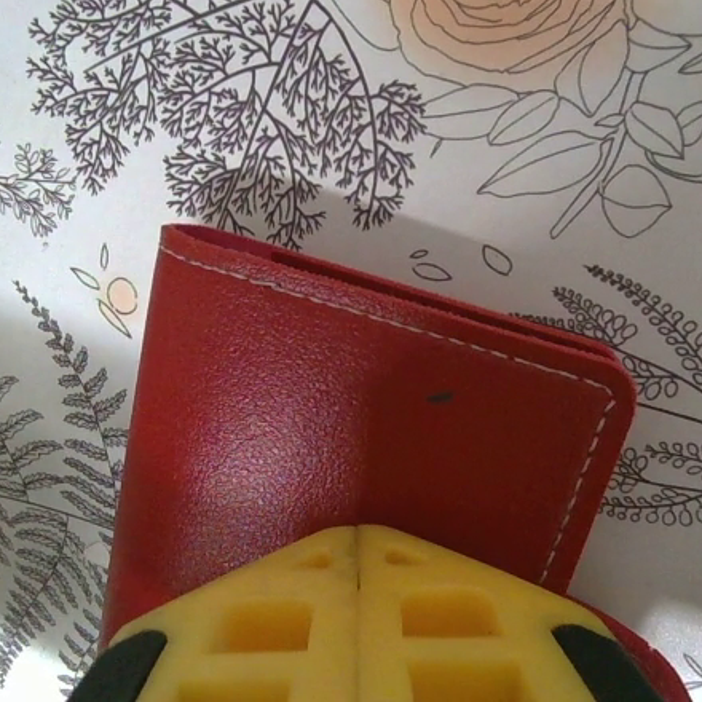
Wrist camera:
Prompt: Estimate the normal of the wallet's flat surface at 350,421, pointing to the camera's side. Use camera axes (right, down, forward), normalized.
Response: (-0.28, 0.22, -0.93)

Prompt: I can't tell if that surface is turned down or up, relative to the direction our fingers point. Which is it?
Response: up

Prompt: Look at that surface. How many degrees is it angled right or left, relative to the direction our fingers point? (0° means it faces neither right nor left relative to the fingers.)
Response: 17° left

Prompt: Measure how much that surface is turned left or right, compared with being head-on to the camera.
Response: 17° left

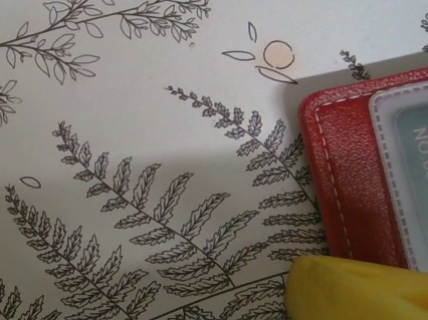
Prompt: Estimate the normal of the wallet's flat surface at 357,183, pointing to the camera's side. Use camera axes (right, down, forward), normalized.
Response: (0.22, 0.05, -0.97)

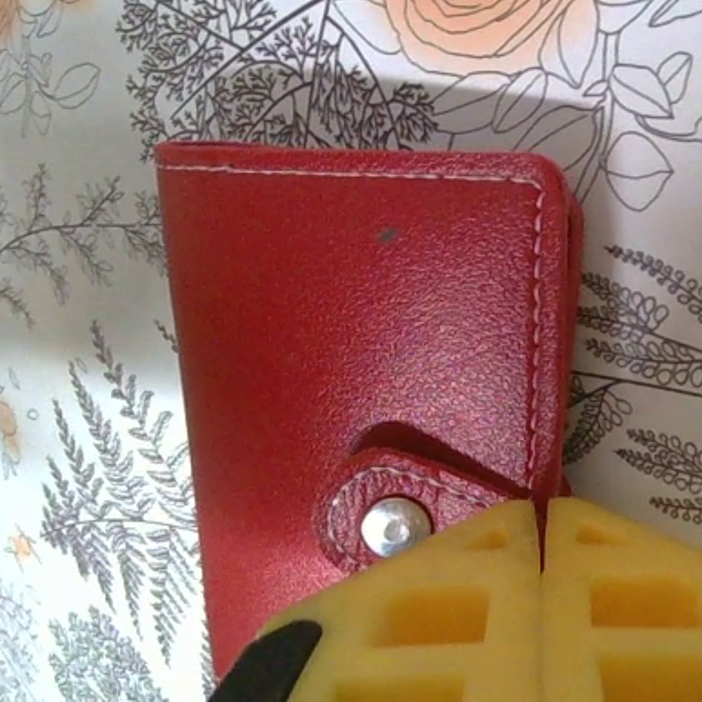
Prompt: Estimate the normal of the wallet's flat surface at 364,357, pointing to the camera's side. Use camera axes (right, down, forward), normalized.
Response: (-0.59, 0.31, -0.75)

